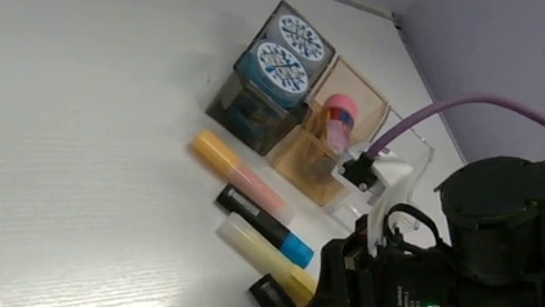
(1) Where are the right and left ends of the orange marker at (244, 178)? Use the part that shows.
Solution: (290, 219) and (196, 135)
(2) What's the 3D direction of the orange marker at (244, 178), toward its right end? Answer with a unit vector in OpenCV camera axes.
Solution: [0.74, 0.67, 0.11]
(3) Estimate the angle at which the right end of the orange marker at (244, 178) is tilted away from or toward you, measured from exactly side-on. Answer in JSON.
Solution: {"direction": "away", "degrees": 6}
